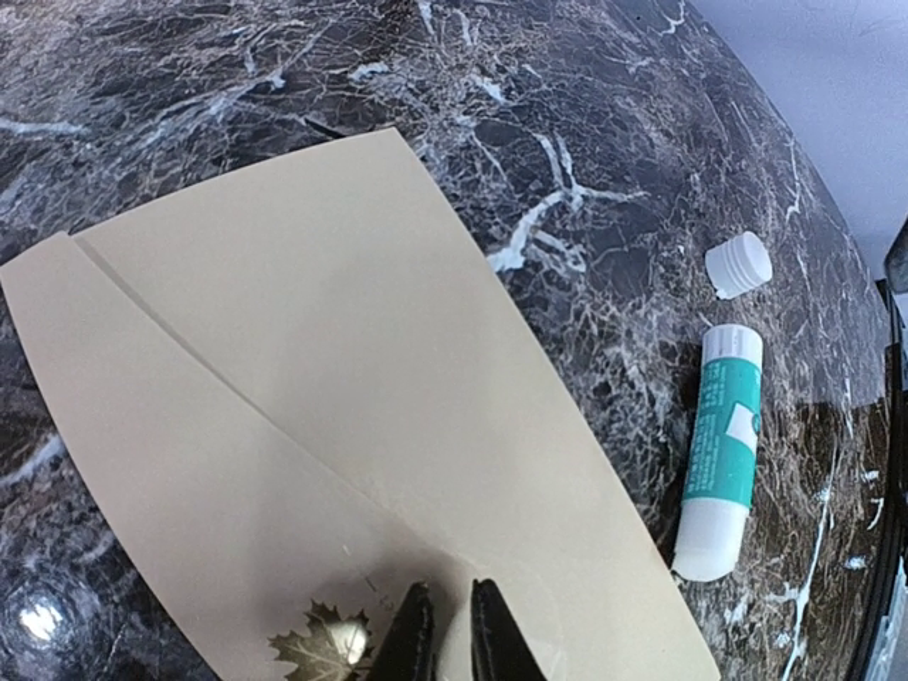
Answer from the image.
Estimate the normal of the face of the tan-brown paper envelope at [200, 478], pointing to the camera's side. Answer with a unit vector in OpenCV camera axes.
x=0.44, y=-0.28, z=-0.85
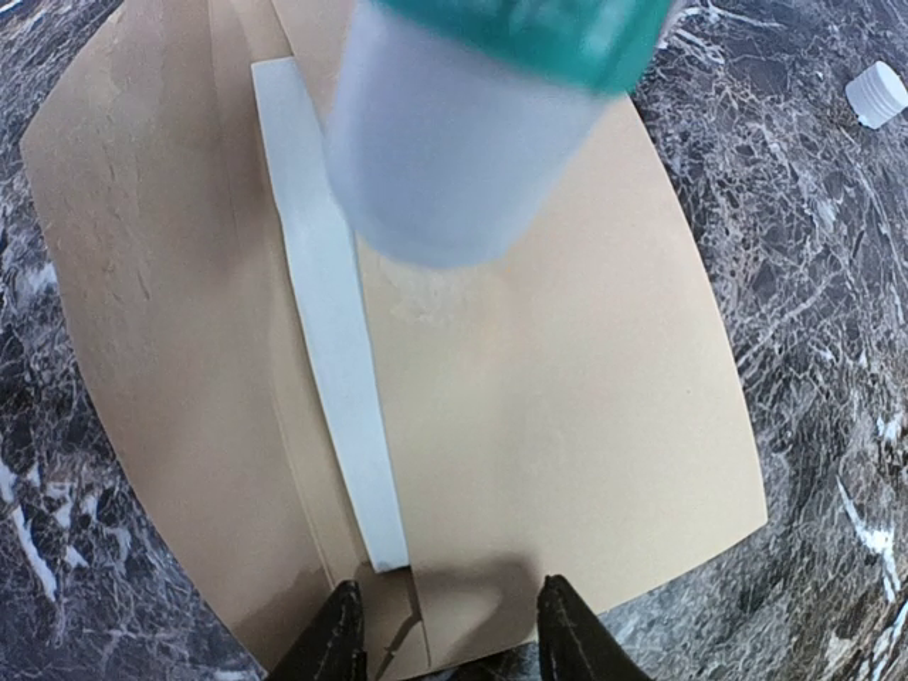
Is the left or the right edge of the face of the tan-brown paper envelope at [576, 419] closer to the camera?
left
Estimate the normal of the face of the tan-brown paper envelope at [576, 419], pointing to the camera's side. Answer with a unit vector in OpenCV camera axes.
x=0.13, y=-0.15, z=-0.98
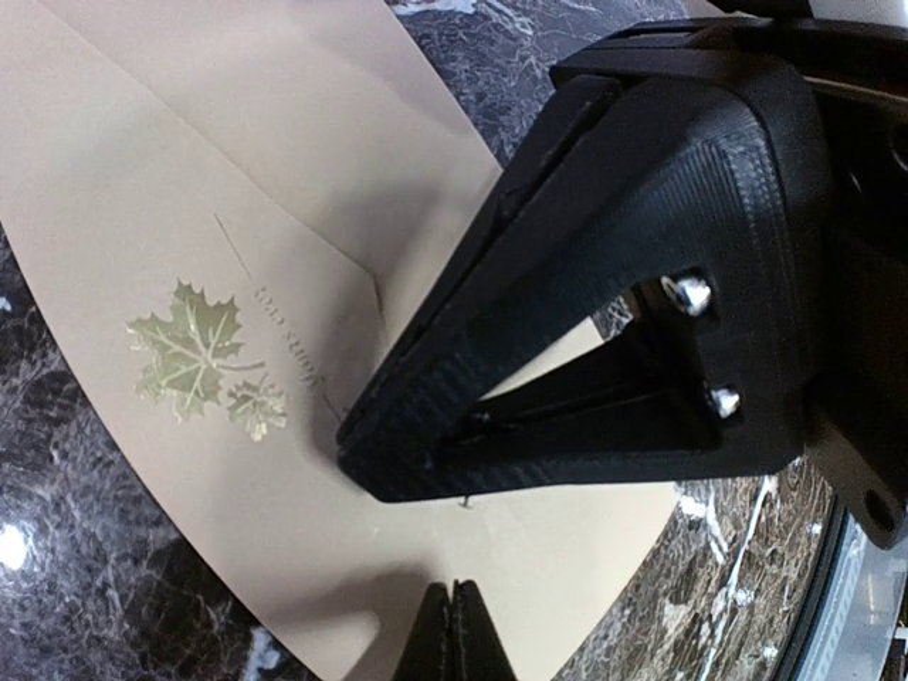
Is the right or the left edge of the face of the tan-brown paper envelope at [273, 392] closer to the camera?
left
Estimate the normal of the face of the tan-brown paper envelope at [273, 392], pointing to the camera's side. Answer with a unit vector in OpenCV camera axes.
x=0.50, y=-0.16, z=-0.85
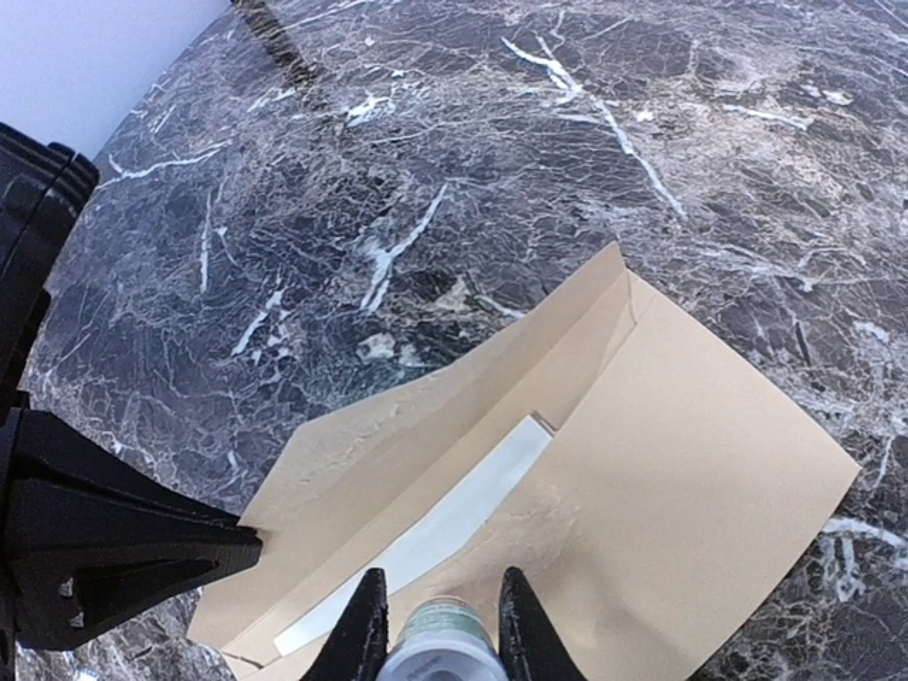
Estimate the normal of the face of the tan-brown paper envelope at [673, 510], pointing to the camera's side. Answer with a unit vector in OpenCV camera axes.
x=-0.27, y=-0.39, z=-0.88
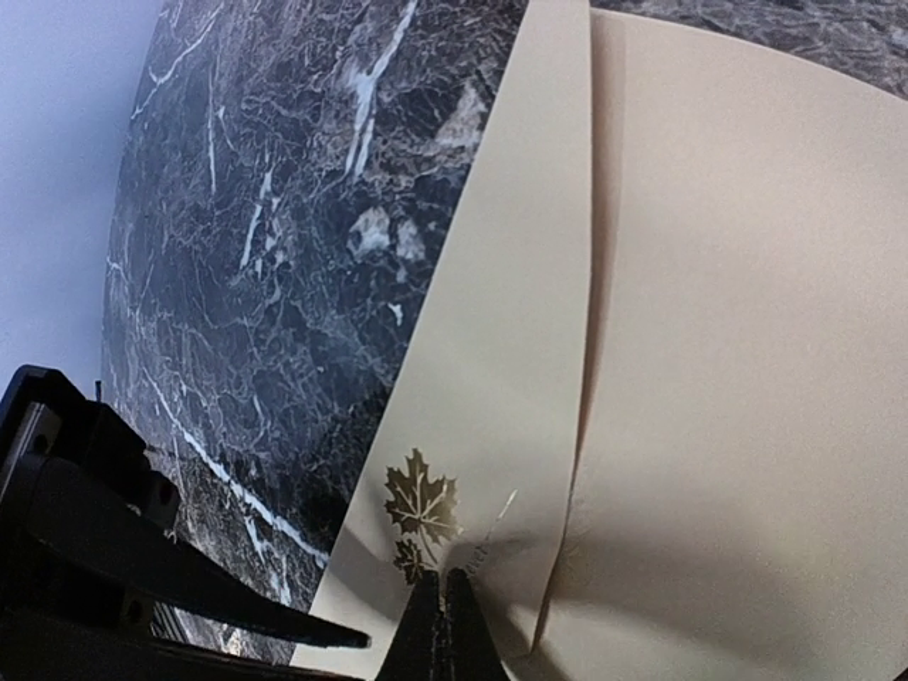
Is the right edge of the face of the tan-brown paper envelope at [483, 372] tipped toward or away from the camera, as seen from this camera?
toward
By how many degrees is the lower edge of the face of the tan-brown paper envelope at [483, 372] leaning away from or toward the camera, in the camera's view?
3 degrees away
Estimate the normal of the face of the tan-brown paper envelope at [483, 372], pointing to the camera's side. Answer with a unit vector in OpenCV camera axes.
x=-0.68, y=0.00, z=-0.73
